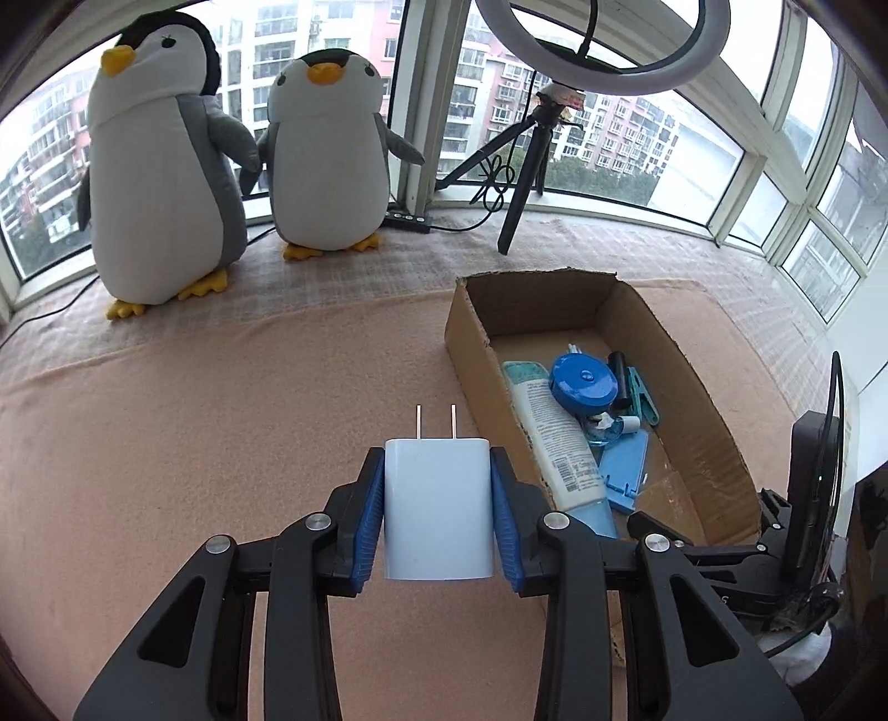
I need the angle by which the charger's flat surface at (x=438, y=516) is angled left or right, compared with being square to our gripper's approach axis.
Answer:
0 deg.
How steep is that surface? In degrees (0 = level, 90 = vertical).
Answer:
15 deg.
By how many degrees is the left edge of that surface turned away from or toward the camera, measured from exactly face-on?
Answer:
1 deg toward.
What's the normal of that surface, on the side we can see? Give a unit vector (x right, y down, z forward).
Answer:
[0.03, -0.45, -0.89]
